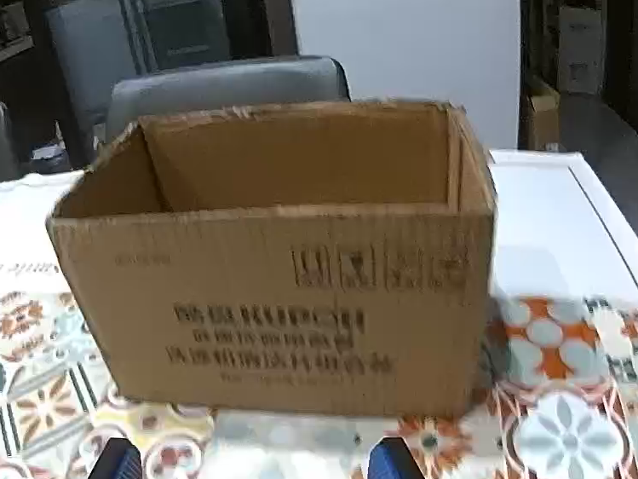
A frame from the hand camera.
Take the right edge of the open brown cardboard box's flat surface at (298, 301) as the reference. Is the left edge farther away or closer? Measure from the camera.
farther away
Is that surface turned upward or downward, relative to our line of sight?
downward
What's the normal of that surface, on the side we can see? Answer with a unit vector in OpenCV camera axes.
[-0.12, 0.57, -0.81]
